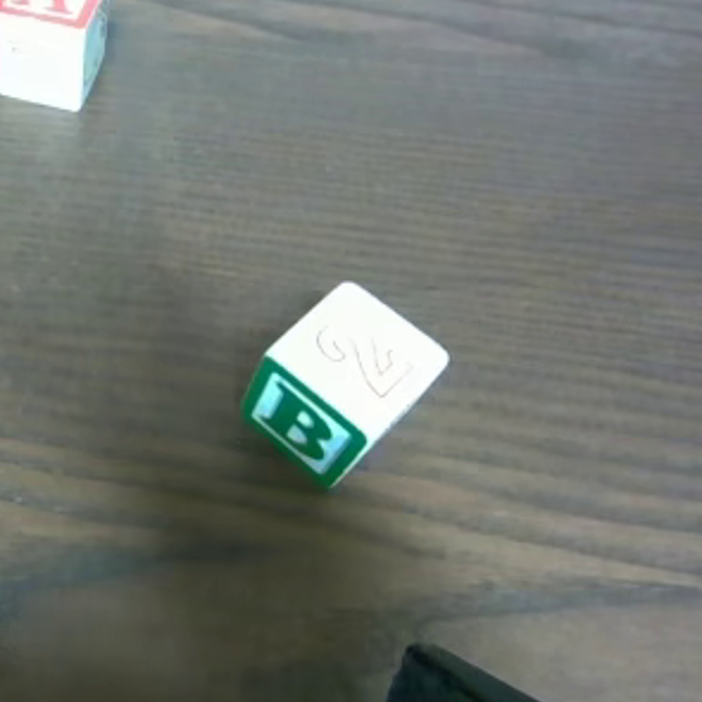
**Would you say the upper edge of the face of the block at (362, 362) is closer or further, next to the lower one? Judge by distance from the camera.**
Further

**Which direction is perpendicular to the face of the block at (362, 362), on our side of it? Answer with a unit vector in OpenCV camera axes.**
(0.32, -0.48, -0.82)

